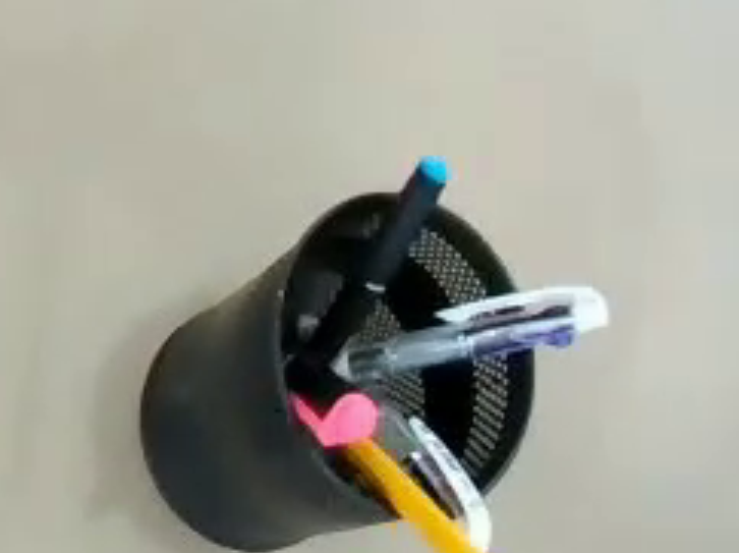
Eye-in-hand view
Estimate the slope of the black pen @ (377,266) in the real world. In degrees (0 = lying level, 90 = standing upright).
52 degrees
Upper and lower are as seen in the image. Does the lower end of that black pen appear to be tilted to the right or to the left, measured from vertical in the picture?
Left
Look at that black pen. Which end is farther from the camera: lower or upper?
The lower end
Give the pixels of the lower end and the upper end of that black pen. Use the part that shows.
(309,369) and (441,161)
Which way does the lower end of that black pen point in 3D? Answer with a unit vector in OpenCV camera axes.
(-0.52, 0.77, 0.37)
